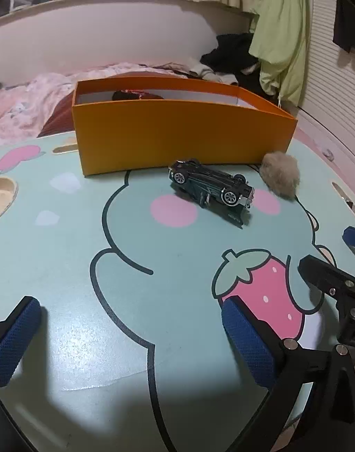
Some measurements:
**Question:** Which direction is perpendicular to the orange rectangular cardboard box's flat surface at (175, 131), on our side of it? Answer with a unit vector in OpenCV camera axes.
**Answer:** x=0.31, y=0.77, z=-0.56

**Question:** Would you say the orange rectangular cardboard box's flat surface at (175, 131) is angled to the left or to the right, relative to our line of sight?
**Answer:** right

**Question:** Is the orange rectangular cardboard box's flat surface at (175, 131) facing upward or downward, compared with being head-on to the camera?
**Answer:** down

